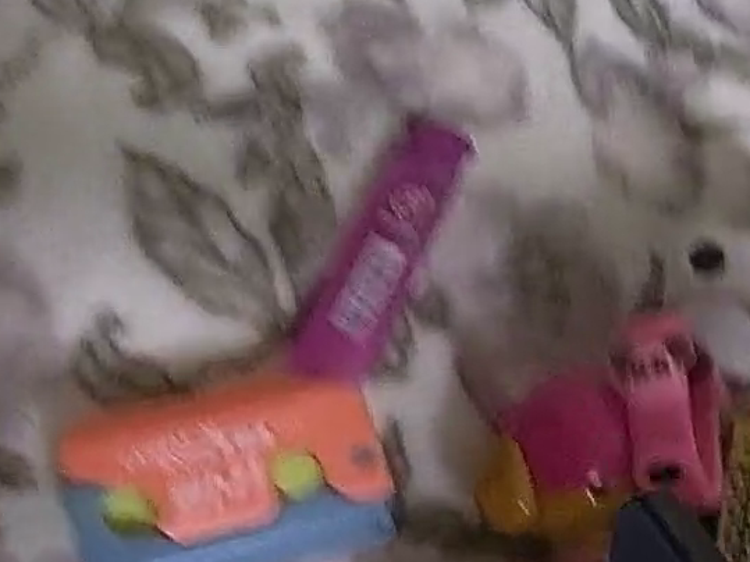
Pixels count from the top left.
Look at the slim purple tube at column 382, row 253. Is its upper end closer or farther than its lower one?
Farther.
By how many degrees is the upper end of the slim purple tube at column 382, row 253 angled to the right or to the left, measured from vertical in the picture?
Right by 27°.
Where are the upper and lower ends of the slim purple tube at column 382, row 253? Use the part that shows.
column 447, row 124 and column 316, row 382
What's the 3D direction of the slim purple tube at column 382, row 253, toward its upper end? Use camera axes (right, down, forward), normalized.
[0.41, -0.80, 0.43]
